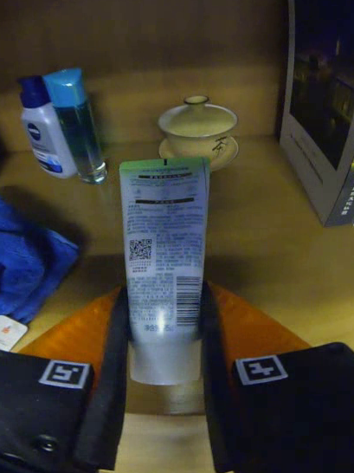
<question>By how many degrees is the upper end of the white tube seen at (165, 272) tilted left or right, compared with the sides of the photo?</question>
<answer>0°</answer>
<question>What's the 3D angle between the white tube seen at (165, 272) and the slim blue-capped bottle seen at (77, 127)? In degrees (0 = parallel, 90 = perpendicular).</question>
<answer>54°</answer>
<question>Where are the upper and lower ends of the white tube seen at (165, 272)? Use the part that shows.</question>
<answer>(164, 157) and (165, 384)</answer>
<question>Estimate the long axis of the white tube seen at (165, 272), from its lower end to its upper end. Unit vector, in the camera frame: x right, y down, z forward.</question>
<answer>(-0.01, -1.00, -0.02)</answer>
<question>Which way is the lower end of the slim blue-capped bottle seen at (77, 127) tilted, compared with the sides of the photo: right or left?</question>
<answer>Right</answer>
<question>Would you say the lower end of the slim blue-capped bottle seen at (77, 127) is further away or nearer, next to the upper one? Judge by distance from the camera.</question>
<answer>Further away</answer>
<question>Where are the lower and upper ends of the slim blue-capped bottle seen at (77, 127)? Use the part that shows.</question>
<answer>(97, 183) and (60, 70)</answer>
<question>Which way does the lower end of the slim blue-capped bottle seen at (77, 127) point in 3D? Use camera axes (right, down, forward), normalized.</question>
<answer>(0.06, 0.57, 0.82)</answer>
